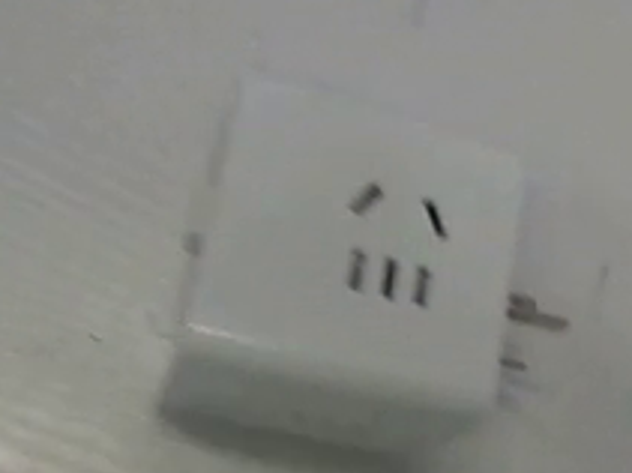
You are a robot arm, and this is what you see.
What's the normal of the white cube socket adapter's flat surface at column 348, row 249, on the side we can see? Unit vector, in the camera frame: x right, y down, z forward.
(0.17, -0.30, -0.94)
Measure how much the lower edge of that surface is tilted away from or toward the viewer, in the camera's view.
17 degrees toward the viewer
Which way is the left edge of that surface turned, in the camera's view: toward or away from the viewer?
toward the viewer
